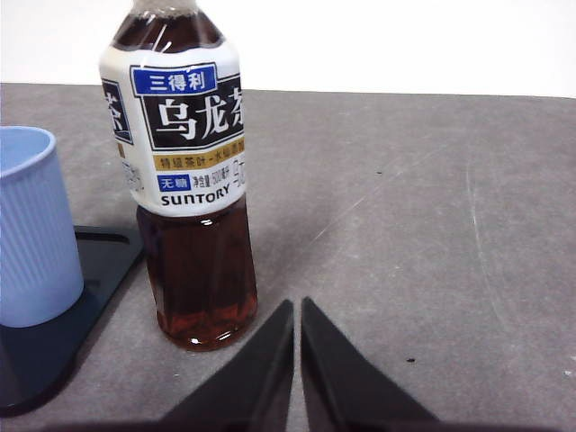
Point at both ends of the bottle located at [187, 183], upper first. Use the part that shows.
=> [164, 0] and [207, 350]
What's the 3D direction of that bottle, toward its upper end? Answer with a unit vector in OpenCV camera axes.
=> x=0.02, y=-0.85, z=-0.53
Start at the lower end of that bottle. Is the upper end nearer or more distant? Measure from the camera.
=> Nearer.
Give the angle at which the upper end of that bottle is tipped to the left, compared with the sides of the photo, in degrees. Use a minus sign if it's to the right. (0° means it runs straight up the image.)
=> 7
